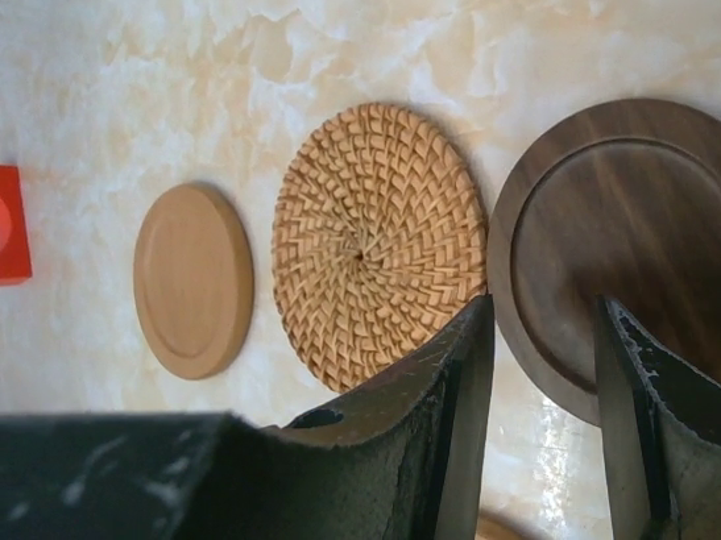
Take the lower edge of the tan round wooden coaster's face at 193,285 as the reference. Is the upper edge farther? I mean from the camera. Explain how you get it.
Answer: Normal (right, down, forward): (-0.75, 0.07, -0.66)
Result: No
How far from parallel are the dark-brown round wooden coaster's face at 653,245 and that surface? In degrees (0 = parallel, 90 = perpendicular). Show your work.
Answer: Normal (right, down, forward): (-0.74, 0.06, -0.66)
Other normal: (-0.75, 0.07, -0.66)
Result: 1°
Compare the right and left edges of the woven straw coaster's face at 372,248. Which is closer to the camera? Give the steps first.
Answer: Normal (right, down, forward): (-0.75, 0.08, -0.66)
Result: The right edge
